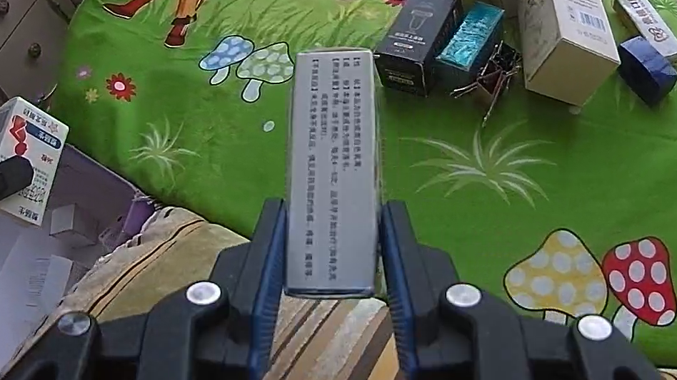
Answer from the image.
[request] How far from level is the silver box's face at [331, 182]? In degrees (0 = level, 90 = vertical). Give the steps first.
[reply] Normal (right, down, forward): (-0.14, -0.28, -0.95)
Up: (-0.22, -0.44, -0.87)
Result: 11°.
